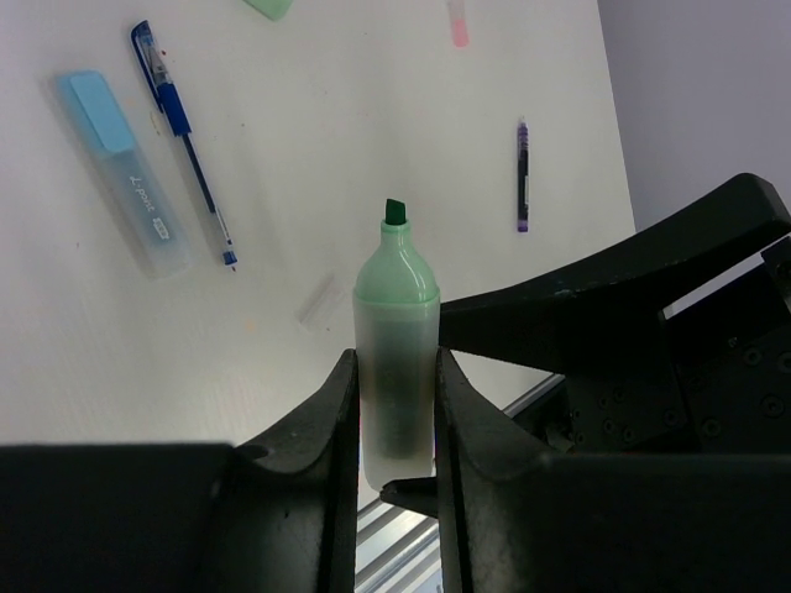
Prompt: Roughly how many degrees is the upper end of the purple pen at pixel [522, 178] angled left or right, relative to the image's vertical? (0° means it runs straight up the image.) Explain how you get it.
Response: Ends: upper [522, 121]; lower [523, 232]
Result: 0 degrees

